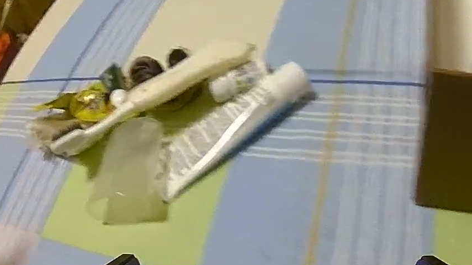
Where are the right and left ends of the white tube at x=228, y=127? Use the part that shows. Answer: x=305, y=73 and x=152, y=183
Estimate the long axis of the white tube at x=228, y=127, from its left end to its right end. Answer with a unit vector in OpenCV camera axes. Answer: (0.81, -0.58, 0.00)
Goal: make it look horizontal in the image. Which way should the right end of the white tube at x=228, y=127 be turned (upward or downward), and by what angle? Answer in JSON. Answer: {"turn": "down", "degrees": 36}
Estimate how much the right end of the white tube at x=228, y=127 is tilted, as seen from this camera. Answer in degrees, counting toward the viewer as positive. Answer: 1
